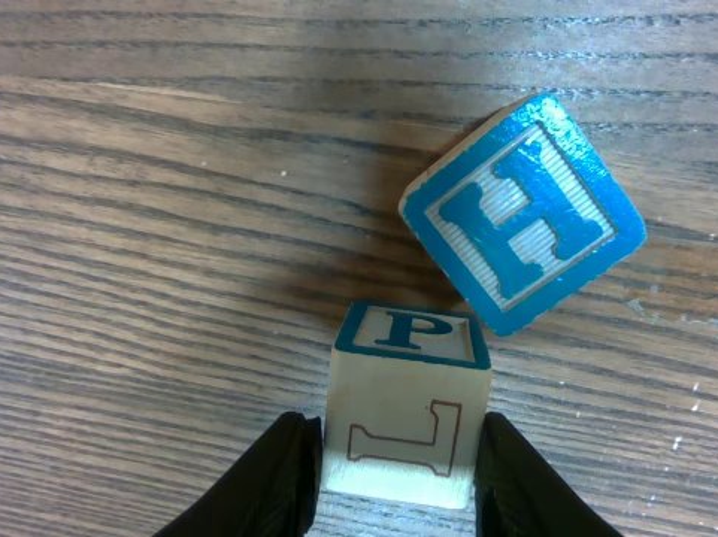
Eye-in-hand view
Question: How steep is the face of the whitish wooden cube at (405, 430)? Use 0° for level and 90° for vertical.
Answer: 6 deg

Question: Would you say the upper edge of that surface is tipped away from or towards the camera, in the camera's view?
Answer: towards the camera

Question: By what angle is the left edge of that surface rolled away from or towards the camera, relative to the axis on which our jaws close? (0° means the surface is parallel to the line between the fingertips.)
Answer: away from the camera by 5 deg

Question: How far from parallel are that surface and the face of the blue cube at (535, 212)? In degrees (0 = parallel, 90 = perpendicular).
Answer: 5 deg

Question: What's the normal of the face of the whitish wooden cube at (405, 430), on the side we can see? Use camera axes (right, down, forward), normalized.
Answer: [-0.12, 0.14, -0.98]

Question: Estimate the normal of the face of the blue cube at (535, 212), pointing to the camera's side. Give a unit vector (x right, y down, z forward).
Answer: [-0.13, 0.23, -0.96]

